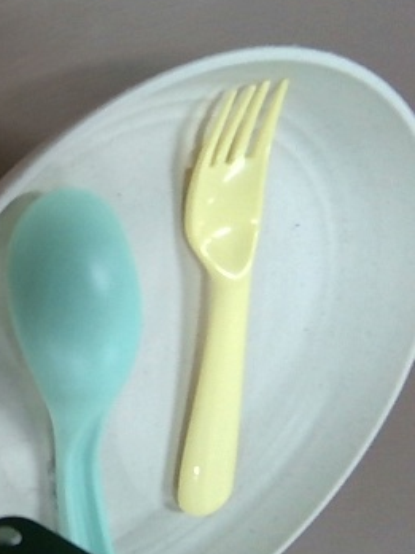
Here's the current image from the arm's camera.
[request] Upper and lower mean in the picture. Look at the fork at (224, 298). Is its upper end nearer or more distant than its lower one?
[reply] Nearer.
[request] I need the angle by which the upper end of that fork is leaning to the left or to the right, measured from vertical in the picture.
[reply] 3 deg to the right.
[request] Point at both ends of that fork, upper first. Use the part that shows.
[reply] (236, 81) and (209, 518)
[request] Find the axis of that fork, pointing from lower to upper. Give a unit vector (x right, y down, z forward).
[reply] [0.04, -0.92, -0.40]
